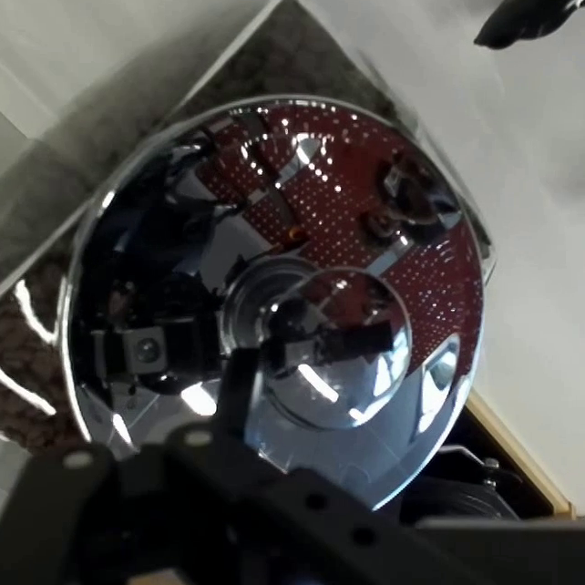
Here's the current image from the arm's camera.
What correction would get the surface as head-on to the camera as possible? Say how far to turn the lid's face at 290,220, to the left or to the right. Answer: turn it 19 degrees left
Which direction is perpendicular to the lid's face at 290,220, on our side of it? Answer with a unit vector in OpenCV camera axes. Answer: (0.33, 0.18, -0.93)
